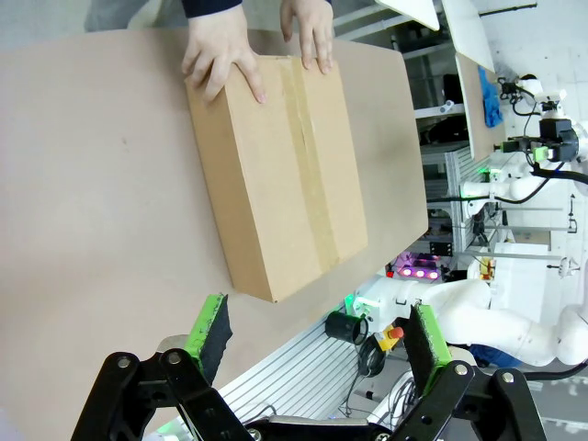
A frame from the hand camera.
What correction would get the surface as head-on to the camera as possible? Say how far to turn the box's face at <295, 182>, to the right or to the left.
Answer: Turn it left by 44°
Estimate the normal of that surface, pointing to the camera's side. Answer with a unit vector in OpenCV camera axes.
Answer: (0.68, 0.02, -0.73)
